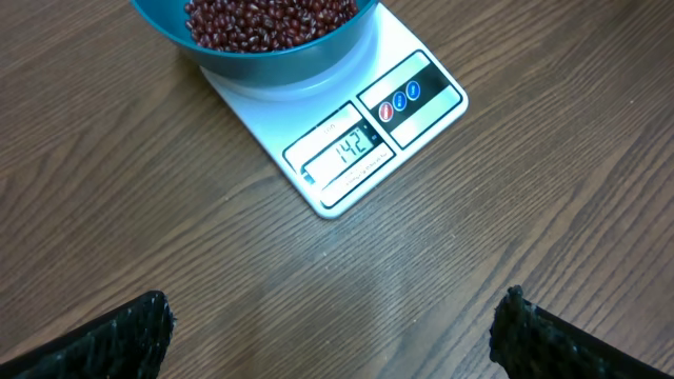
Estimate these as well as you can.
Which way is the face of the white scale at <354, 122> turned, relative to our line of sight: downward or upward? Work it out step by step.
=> Normal (right, down, forward): x=0.05, y=-0.17, z=-0.98
Result: Up.
